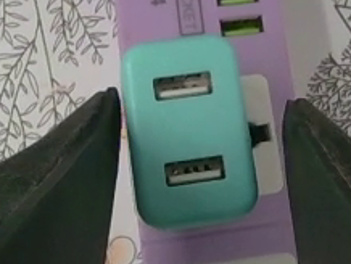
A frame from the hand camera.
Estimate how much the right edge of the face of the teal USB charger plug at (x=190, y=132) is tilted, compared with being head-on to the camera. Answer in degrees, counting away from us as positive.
4

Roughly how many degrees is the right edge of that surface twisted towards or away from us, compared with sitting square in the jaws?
6° away

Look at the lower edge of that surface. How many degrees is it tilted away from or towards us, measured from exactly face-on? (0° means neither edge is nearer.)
6° towards

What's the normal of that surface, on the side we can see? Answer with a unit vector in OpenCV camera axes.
[0.05, -0.10, -0.99]

